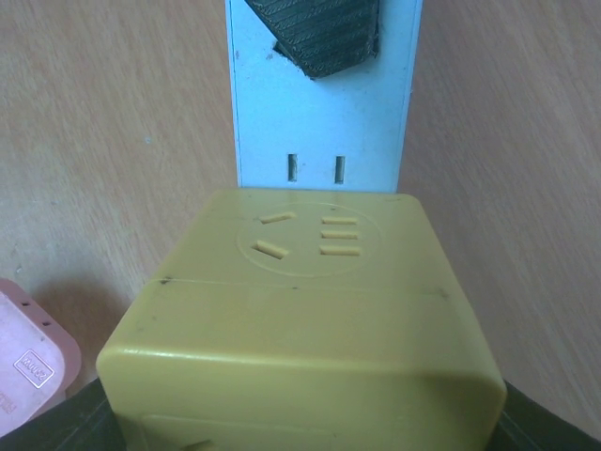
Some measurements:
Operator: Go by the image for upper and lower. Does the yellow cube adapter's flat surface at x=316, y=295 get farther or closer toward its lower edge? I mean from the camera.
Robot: Closer.
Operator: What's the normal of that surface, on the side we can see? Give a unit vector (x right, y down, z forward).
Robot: [0.02, -0.87, -0.50]
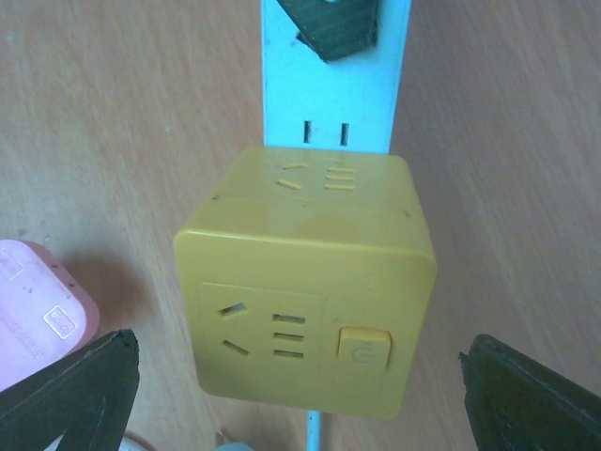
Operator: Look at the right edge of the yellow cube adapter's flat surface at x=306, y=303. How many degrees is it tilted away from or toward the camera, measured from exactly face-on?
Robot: 7° toward.
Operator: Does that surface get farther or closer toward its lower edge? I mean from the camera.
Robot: Farther.
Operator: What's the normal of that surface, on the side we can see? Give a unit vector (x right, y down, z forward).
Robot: [-0.10, 0.48, -0.87]
